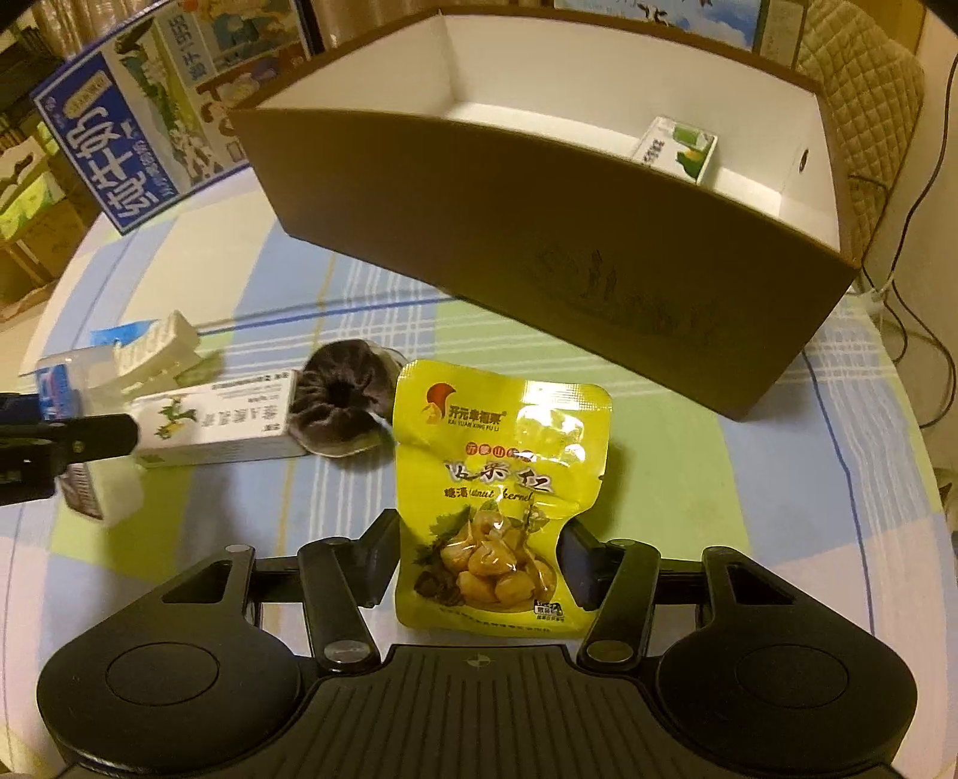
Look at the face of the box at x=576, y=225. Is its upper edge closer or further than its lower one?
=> closer
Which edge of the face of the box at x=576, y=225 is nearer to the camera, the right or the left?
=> the right edge
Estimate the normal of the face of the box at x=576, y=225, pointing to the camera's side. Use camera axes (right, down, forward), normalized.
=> [-0.52, 0.78, -0.36]
